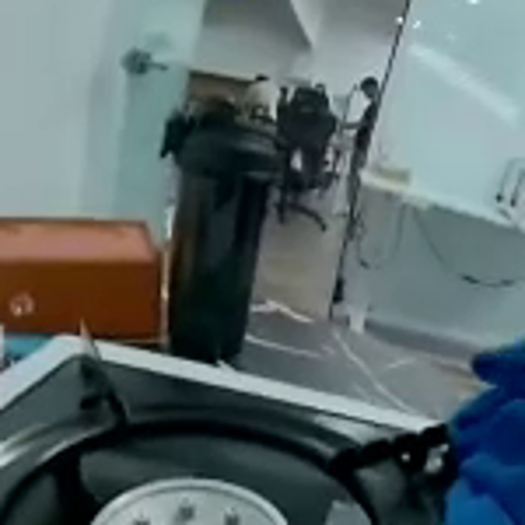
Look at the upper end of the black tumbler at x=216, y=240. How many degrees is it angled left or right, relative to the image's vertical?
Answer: 9 degrees right
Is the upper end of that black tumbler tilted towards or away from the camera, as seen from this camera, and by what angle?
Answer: 16 degrees towards
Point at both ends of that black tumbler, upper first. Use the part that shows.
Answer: x=239, y=115 and x=201, y=361
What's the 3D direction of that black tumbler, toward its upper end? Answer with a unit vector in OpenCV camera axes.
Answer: [0.18, -0.94, -0.29]
